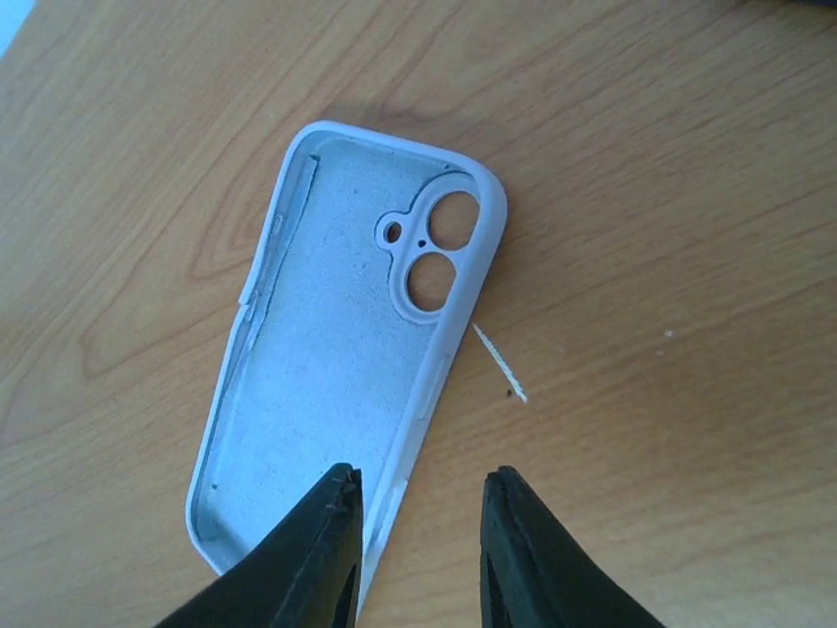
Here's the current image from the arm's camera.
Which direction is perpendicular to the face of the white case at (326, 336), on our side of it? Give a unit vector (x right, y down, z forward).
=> (-0.52, -0.02, -0.85)
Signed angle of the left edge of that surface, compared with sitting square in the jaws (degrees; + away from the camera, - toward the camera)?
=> 30
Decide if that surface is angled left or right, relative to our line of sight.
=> left
